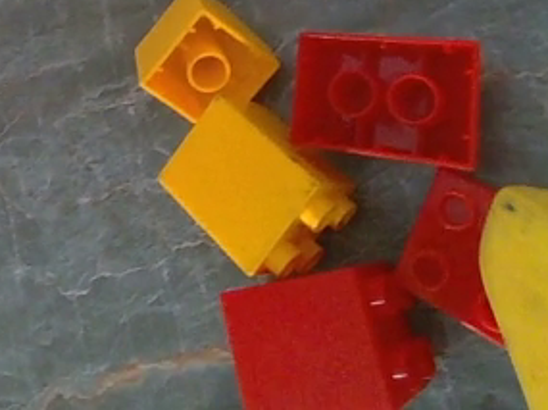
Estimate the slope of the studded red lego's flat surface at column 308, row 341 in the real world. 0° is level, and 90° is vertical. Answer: 1 degree.
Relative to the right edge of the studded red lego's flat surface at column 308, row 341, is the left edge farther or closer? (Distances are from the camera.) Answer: Farther.
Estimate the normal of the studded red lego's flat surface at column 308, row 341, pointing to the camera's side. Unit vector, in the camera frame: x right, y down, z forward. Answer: (-0.39, 0.03, -0.92)
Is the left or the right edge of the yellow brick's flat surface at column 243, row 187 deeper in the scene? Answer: The left edge.
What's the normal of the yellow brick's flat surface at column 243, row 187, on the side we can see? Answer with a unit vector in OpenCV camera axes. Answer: (-0.39, 0.02, -0.92)
